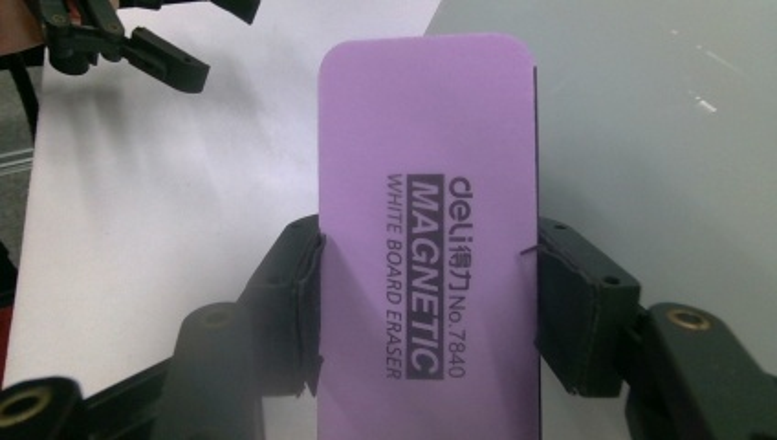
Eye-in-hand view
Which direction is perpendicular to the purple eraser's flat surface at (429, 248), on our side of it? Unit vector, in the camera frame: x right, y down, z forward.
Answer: [-0.10, -0.01, -0.99]
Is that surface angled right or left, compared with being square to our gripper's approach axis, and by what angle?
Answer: 7° left
